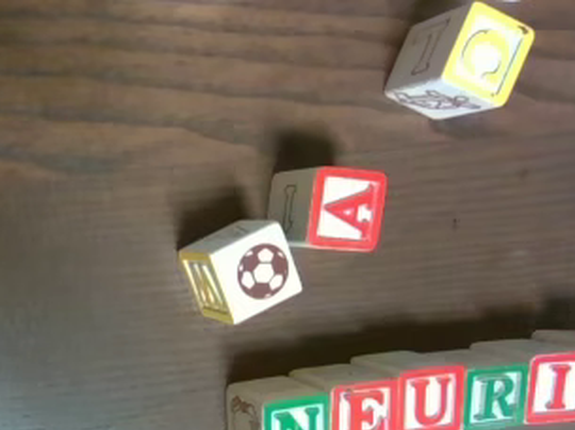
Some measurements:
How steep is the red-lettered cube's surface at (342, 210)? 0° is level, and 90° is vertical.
1 degree

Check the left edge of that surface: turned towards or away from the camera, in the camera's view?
towards

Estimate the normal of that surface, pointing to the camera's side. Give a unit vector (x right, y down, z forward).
[0.51, 0.00, -0.86]

